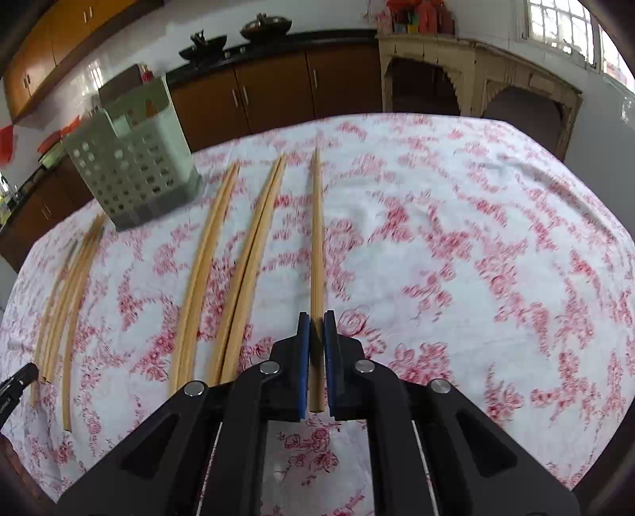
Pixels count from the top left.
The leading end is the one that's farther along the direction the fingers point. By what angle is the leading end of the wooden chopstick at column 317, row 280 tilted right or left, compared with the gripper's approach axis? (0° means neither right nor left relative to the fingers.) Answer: 0°
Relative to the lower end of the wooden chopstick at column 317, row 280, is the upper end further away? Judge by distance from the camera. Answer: Yes
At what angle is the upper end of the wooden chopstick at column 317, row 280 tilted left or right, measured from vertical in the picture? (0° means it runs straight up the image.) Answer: 0°
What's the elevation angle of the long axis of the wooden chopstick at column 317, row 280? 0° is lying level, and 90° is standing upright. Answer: 1°
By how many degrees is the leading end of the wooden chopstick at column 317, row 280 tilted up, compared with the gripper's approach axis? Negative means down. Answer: 34
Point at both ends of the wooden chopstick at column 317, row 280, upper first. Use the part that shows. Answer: column 317, row 147 and column 317, row 412
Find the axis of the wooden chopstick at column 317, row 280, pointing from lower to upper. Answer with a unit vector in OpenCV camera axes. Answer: [0.00, -0.75, 0.66]
